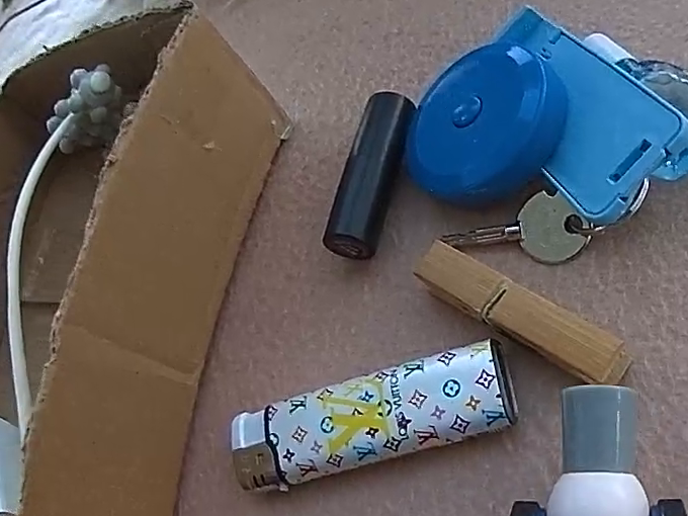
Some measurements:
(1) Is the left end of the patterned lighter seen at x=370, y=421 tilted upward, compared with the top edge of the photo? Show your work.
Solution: Ends: left x=233, y=465; right x=510, y=377
Result: No.
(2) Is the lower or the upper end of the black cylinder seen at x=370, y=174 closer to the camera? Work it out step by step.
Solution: Ends: upper x=397, y=93; lower x=345, y=257
Axis, lower to upper (right, down, forward): (0.24, -0.90, 0.36)
Result: The lower end.
